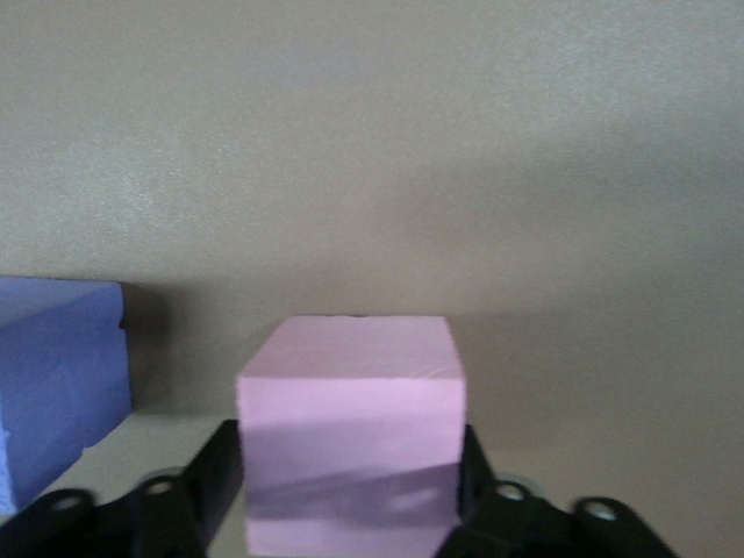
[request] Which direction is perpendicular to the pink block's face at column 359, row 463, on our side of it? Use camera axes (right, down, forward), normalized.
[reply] x=-0.02, y=0.18, z=-0.98
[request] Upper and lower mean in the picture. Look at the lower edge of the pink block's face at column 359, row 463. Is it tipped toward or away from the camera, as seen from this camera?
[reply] Away.
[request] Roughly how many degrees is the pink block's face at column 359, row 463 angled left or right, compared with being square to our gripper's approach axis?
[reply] 1 degree left.
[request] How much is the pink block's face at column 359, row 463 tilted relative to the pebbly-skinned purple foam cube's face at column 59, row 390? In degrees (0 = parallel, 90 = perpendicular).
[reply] 88 degrees.
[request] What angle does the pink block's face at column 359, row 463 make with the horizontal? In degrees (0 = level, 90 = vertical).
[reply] 2 degrees.
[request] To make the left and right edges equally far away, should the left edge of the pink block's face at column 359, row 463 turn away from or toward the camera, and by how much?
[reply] Turn it 3 degrees toward the camera.
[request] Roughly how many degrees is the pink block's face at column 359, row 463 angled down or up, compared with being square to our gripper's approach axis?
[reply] 6 degrees down.
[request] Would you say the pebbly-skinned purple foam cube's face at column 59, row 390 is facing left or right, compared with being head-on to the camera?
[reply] Right.
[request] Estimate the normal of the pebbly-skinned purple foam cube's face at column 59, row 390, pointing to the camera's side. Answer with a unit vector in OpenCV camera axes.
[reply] x=1.00, y=0.04, z=-0.05
